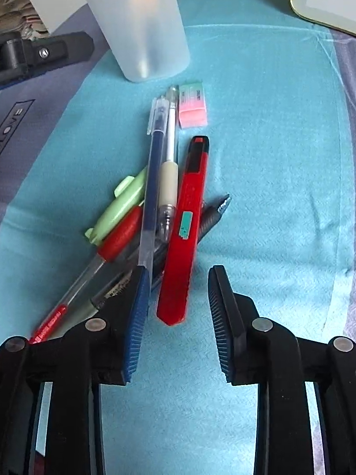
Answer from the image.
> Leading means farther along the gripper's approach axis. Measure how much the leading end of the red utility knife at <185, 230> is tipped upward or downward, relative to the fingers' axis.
Upward by 43 degrees.
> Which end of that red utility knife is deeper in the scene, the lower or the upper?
The upper end.
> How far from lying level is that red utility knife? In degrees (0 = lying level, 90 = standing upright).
8 degrees.
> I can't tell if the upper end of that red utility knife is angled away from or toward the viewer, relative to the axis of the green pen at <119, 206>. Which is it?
Away from the viewer.
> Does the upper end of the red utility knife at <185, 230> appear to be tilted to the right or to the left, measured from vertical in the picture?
To the right.
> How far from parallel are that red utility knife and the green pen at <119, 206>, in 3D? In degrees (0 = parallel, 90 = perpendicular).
32 degrees.
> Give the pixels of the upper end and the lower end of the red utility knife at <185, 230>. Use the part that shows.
<201, 135> and <169, 325>
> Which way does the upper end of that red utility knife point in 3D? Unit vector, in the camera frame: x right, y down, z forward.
(0.16, -0.89, 0.42)
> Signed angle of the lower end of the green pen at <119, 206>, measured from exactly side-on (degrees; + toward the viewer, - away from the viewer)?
2
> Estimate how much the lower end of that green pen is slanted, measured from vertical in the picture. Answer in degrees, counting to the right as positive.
-37
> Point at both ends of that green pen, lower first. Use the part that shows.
<91, 244> and <148, 169>
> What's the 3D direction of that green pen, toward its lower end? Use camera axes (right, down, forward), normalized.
(-0.59, 0.81, -0.08)
